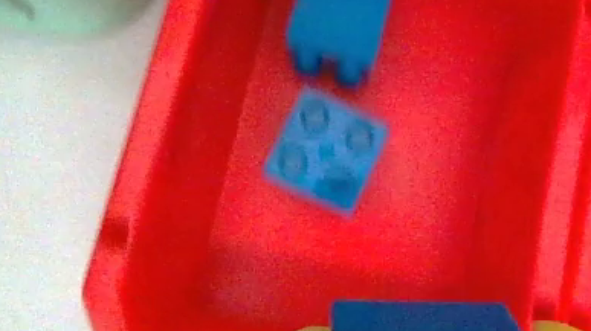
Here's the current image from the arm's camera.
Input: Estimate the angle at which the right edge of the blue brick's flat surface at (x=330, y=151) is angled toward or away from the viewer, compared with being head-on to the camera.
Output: 5 degrees toward
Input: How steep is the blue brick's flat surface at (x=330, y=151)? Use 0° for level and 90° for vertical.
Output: 7 degrees
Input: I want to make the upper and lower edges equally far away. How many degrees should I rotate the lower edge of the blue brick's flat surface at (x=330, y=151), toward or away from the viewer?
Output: 0 degrees
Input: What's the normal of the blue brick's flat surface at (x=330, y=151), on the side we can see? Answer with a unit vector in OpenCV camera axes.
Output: [-0.14, 0.02, -0.99]
